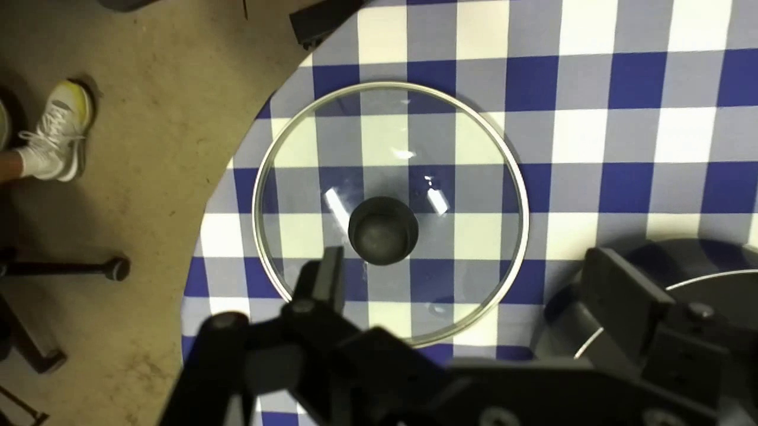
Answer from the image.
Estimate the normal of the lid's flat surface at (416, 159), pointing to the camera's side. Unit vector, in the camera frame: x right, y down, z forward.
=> x=-0.12, y=0.25, z=-0.96
